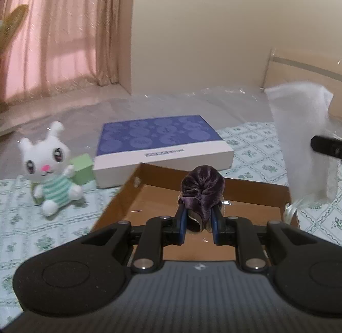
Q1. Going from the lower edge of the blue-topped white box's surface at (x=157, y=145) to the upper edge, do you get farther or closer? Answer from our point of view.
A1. Farther.

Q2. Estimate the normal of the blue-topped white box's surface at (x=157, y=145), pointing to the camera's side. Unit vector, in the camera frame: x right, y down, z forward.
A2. (-0.02, -0.81, -0.59)

